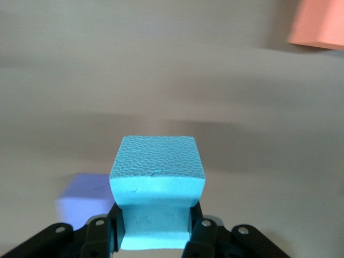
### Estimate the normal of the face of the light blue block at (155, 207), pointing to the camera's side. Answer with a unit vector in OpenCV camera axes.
x=0.03, y=0.35, z=-0.94

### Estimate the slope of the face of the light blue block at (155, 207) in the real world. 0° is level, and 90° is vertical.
4 degrees

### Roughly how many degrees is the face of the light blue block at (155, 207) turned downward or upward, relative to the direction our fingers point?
downward by 14 degrees

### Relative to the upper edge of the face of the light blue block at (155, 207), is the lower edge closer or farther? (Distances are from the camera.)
farther

